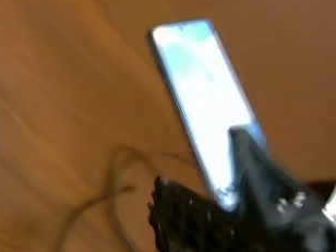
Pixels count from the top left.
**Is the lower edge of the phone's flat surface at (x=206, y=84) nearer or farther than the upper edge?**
nearer

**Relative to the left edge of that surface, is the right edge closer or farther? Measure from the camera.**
farther

